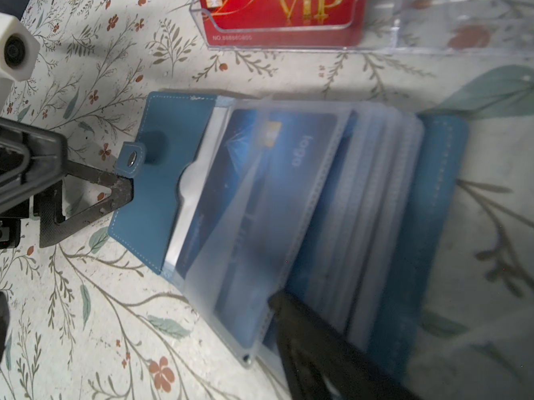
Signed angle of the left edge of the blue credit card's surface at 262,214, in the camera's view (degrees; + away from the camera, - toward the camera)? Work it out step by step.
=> Normal (right, down, forward): [-0.50, -0.21, -0.84]
Result: 31
